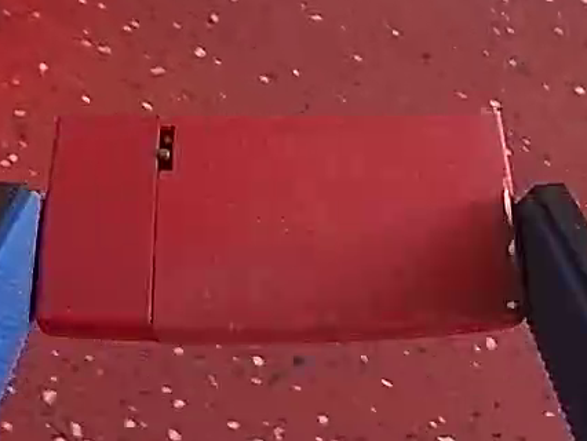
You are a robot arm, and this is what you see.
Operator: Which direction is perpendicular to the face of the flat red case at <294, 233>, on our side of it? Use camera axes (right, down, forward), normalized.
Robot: x=0.06, y=-0.36, z=-0.93
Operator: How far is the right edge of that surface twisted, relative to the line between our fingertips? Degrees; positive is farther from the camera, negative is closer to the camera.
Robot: 2
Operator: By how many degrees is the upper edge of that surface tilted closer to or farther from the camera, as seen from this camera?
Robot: 20 degrees farther.
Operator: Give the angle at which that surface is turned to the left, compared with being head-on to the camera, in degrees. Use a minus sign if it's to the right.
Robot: -4
